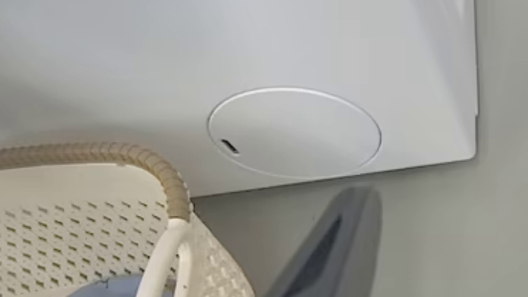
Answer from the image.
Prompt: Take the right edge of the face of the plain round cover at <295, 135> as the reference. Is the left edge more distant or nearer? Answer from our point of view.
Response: more distant

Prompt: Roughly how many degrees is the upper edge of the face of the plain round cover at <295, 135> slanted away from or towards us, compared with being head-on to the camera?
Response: towards us by 58°

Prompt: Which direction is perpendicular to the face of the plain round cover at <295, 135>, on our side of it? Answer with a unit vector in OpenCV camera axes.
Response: x=-0.10, y=0.85, z=-0.51

